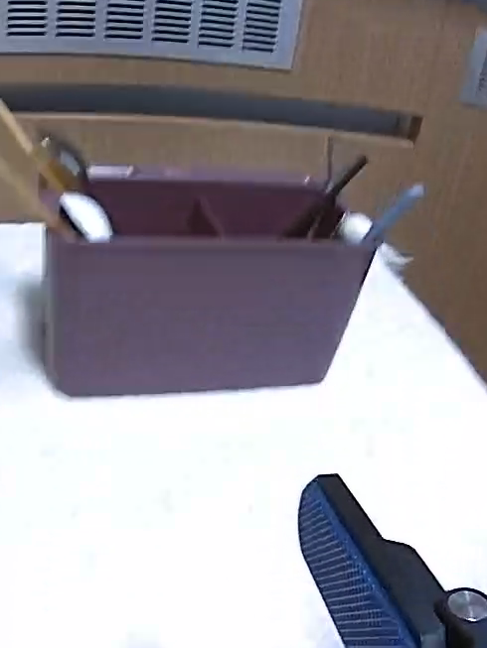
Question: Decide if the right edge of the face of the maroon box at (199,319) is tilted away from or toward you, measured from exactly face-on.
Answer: away

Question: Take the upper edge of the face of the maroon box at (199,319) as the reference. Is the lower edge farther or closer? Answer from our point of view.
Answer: farther

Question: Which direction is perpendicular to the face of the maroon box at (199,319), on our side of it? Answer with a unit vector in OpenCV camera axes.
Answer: x=0.28, y=0.62, z=-0.73

